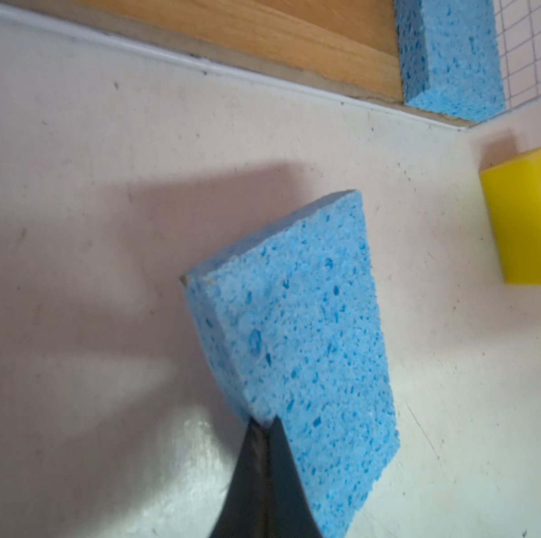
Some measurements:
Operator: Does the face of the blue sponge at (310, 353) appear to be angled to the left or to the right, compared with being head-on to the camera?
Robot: right
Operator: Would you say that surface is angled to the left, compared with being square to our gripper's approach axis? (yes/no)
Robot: no
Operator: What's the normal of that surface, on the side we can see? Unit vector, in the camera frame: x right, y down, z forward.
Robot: (0.66, 0.06, -0.75)
